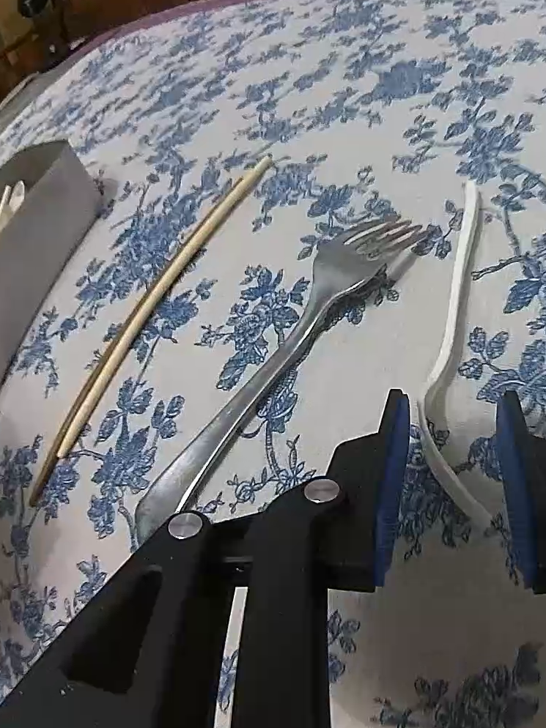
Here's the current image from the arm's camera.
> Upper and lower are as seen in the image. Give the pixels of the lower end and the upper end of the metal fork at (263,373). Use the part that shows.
(142,545) and (401,208)
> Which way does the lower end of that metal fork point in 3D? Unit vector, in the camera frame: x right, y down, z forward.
x=-0.63, y=0.78, z=-0.04
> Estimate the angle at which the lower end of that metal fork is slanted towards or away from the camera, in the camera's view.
Towards by 1°.
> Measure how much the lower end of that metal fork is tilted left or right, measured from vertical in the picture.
Left by 38°.
